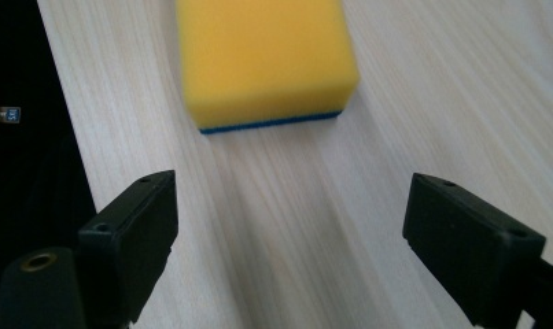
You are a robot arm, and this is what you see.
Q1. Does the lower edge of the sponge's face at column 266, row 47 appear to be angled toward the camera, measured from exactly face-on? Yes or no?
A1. yes

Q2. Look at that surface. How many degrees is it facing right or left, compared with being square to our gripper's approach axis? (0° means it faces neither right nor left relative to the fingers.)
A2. 1° left

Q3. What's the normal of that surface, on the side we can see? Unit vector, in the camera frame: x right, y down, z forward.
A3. (0.05, -0.21, -0.98)

